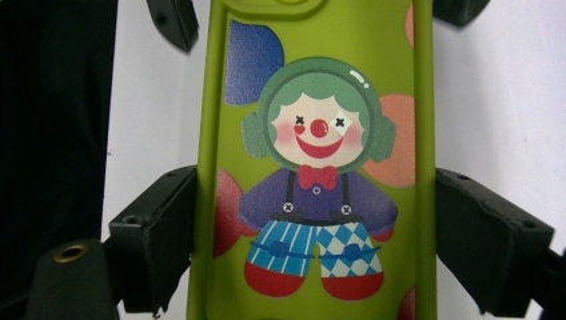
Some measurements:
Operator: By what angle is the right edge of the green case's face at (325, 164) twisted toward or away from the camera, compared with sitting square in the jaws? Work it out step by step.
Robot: Normal (right, down, forward): (-0.03, -0.07, -1.00)
Line between the fingertips: (1.00, 0.01, 0.01)
Result: 2° toward.
